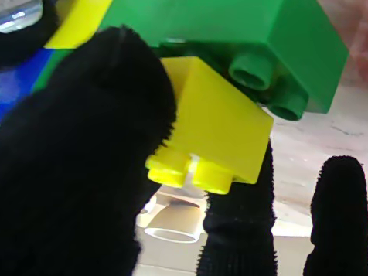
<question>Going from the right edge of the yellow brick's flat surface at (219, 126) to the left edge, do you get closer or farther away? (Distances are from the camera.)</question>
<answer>Closer.</answer>
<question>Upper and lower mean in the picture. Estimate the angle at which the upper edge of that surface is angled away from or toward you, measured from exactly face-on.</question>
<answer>Toward by 2 degrees.</answer>
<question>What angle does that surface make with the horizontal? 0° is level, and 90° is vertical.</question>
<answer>88 degrees.</answer>
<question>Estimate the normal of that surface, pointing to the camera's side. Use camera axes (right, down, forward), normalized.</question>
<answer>[0.61, 0.04, -0.79]</answer>
